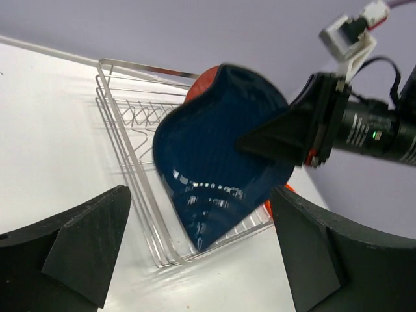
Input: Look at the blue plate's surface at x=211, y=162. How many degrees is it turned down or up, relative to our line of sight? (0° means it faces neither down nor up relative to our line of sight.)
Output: 4 degrees down
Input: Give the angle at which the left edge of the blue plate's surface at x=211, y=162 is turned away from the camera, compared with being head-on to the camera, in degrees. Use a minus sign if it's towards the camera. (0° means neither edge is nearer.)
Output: 2
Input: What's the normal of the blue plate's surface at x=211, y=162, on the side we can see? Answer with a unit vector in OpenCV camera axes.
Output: x=-0.06, y=0.05, z=-1.00
